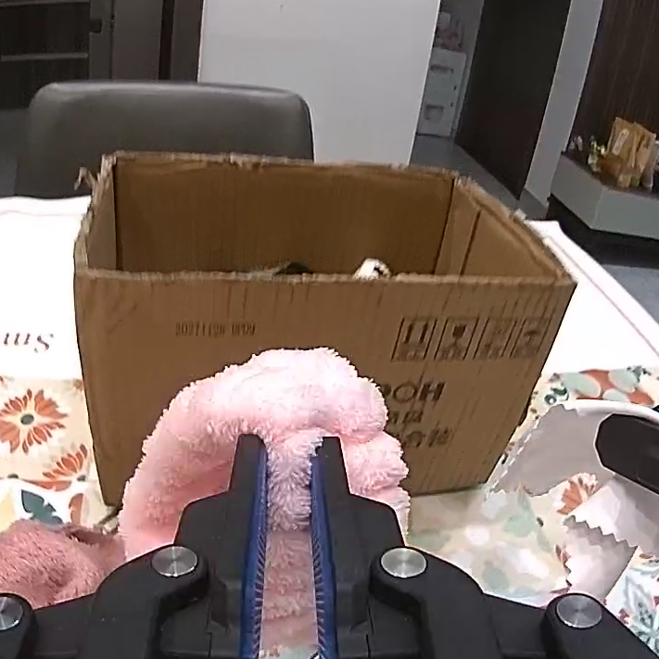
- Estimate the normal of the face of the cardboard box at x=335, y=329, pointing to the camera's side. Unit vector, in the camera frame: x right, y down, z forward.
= x=0.20, y=0.59, z=-0.78
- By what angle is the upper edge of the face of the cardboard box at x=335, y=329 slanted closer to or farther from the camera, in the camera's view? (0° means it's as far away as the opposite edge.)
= 37 deg closer
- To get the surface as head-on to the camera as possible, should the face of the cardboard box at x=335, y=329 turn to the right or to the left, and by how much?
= Turn it 15 deg left
